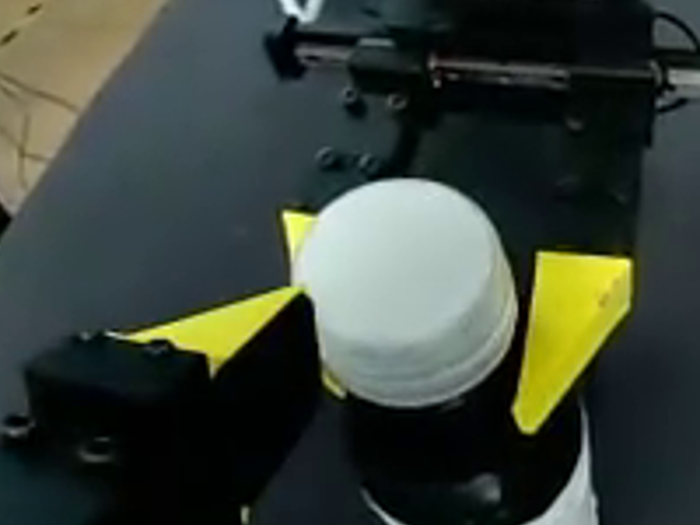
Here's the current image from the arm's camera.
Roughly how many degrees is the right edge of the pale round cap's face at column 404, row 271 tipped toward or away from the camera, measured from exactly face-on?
14 degrees toward.
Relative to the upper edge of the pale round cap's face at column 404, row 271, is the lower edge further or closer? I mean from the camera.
Closer.
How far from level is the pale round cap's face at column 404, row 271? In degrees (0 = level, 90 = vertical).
4 degrees.
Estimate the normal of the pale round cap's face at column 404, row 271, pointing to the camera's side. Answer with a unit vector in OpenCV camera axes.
x=-0.26, y=-0.52, z=-0.82
